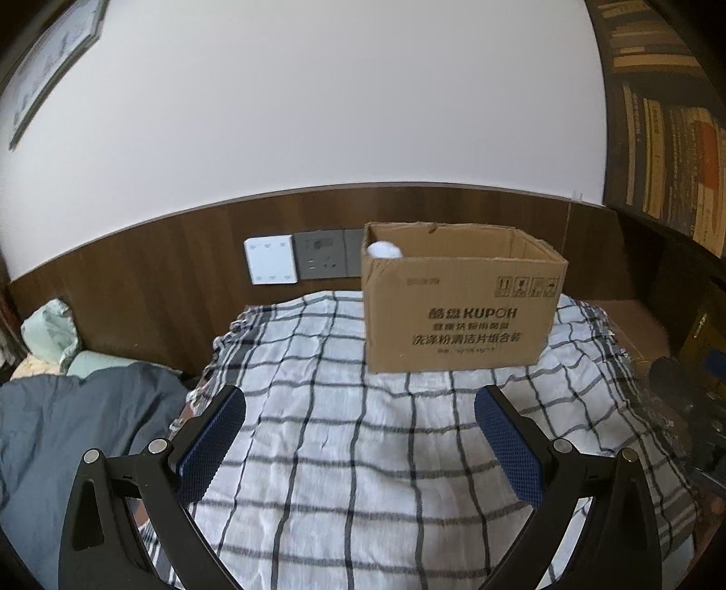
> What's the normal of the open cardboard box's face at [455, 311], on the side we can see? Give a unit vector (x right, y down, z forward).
(-0.06, 0.48, -0.88)
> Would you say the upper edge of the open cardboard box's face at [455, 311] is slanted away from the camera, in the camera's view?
no
